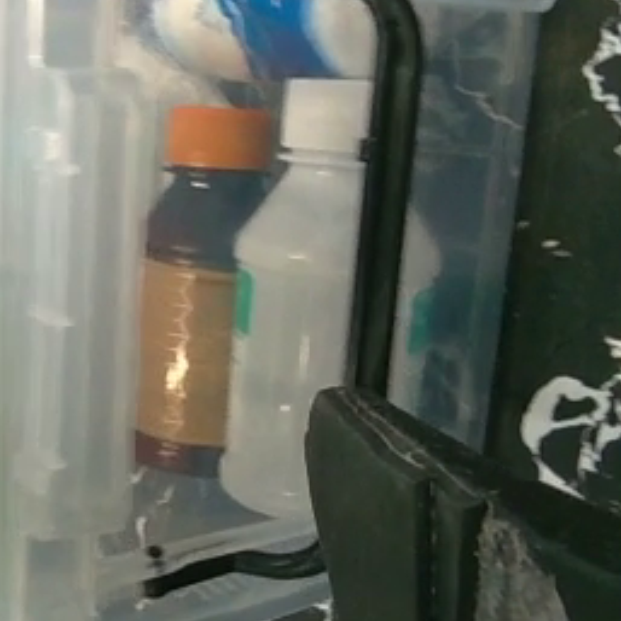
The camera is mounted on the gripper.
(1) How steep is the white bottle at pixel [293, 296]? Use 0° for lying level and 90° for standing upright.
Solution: 10°
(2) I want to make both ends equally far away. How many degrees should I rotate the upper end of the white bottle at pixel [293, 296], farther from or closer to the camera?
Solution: Turn it 4° farther from the camera
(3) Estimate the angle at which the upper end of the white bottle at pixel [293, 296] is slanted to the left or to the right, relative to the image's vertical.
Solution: 11° to the right
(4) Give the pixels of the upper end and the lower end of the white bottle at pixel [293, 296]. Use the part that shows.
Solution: [336, 77] and [251, 512]
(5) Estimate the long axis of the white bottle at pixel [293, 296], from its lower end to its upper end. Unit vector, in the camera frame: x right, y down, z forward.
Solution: x=0.19, y=-0.98, z=-0.07
